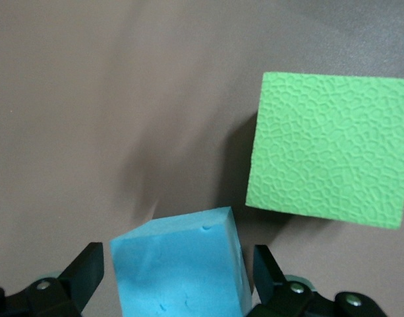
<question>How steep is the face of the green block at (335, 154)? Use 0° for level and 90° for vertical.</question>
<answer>1 degree.</answer>
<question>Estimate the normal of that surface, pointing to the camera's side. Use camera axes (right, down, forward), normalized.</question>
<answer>x=-0.19, y=-0.07, z=-0.98</answer>
